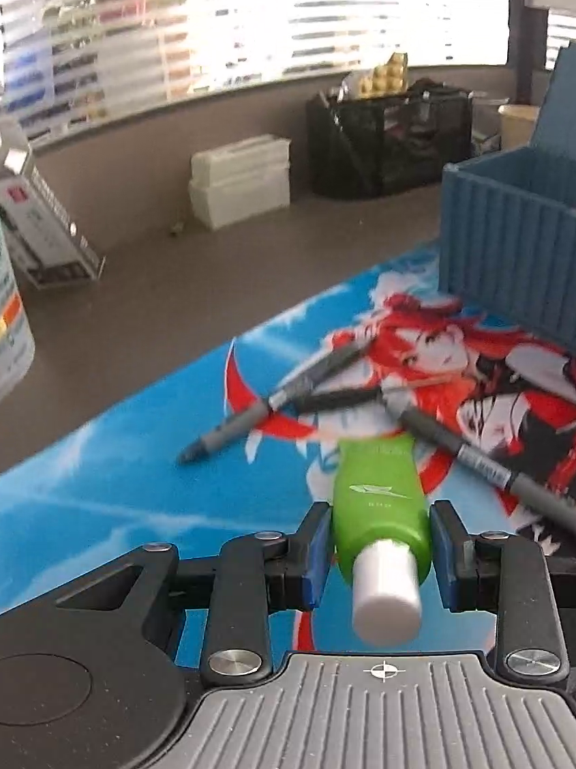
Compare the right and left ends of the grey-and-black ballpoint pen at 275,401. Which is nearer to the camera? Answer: Left
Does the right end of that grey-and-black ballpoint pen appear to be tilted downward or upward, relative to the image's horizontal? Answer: Up
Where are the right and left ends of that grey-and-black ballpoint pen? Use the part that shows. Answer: 371,338 and 180,465
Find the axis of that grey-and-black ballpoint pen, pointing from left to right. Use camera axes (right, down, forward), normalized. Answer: x=0.76, y=-0.49, z=0.43
